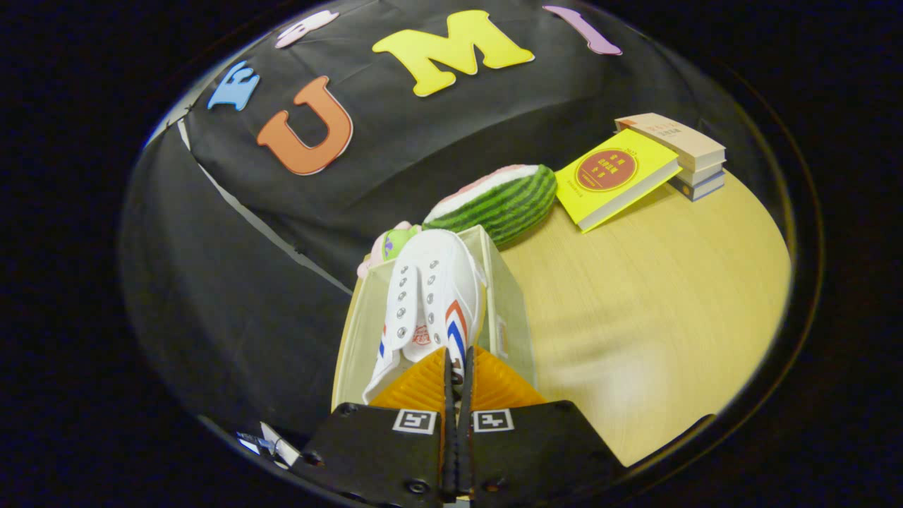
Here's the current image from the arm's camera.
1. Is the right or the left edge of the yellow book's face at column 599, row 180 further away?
left
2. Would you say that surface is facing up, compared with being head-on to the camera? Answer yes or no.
yes
